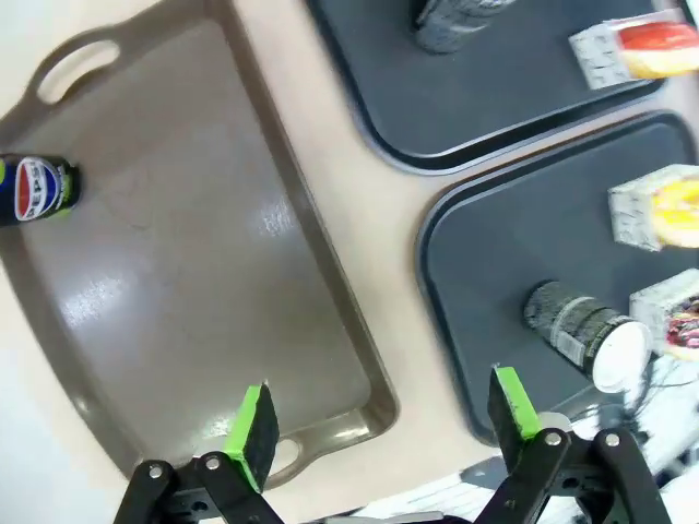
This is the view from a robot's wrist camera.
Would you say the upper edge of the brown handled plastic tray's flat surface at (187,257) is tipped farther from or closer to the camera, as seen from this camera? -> Closer to the camera.
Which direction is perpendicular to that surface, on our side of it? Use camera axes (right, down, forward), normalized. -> x=0.06, y=0.22, z=-0.97
